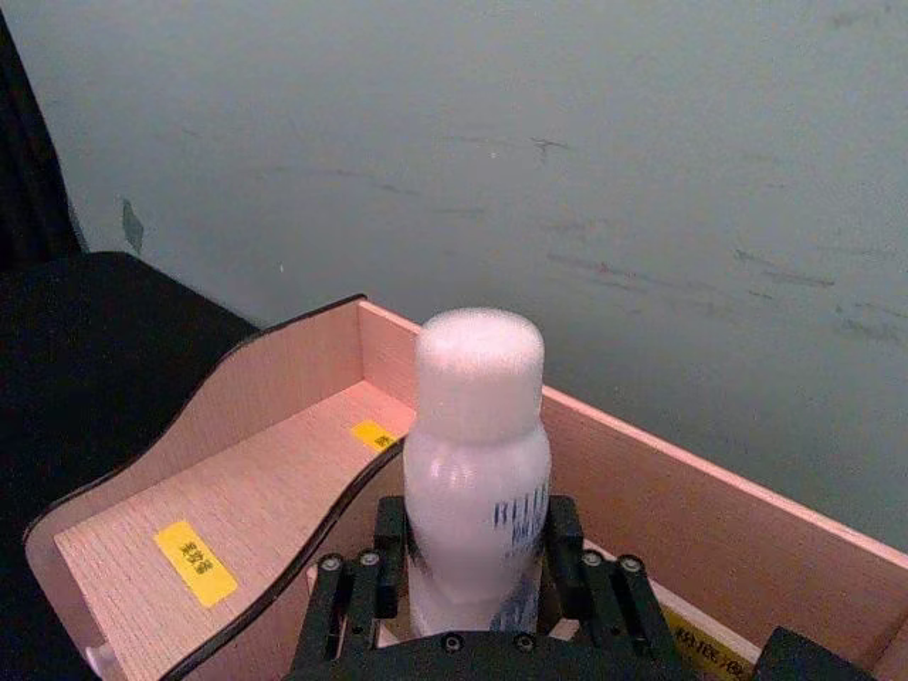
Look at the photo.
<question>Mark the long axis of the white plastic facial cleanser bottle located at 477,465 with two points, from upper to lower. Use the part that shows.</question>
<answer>487,308 and 465,641</answer>
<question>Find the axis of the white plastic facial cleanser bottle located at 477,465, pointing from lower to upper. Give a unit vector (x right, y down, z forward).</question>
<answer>(0.04, -0.94, -0.33)</answer>
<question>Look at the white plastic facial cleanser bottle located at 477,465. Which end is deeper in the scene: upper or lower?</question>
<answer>Lower</answer>
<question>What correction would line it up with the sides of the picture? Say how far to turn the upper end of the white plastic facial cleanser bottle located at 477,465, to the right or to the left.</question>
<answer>Turn it 4° left</answer>
